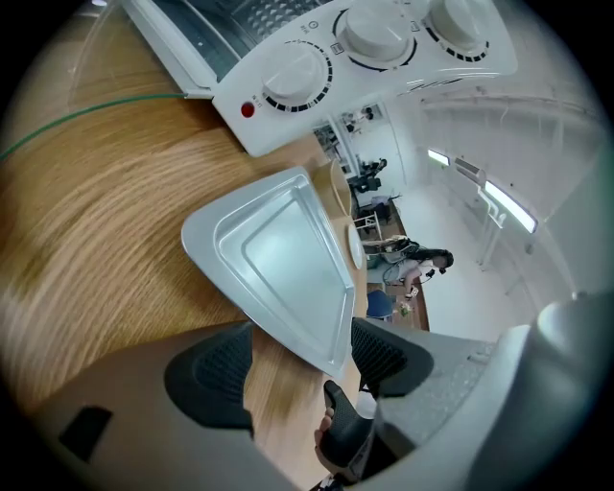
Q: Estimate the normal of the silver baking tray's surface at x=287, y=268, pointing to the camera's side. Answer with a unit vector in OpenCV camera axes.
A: [0.84, -0.20, -0.50]
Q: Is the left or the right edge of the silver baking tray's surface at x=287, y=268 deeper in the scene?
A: the right edge
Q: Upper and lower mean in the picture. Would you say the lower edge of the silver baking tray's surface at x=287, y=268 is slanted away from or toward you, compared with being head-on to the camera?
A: toward me
